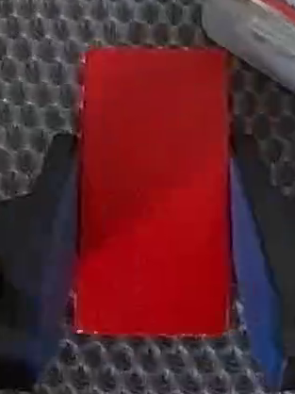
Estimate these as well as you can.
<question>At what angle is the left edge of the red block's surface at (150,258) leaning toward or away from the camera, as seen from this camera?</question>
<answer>Away by 3 deg</answer>
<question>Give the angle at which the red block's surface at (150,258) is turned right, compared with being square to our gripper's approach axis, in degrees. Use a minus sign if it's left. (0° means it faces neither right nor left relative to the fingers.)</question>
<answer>-4</answer>
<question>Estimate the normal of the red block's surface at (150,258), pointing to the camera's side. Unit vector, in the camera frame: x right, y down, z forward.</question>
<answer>[-0.05, 0.02, -1.00]</answer>
